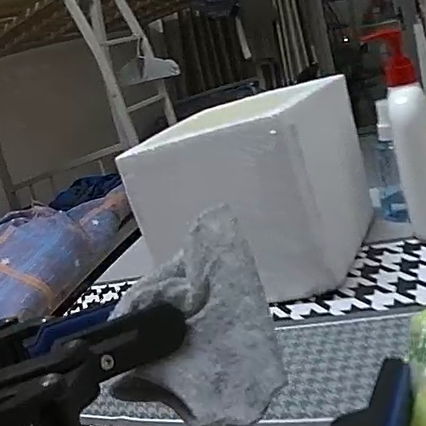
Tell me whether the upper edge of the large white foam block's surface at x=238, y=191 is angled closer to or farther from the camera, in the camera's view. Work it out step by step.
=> Normal (right, down, forward): (-0.44, 0.45, -0.77)
Result: Closer to the camera.
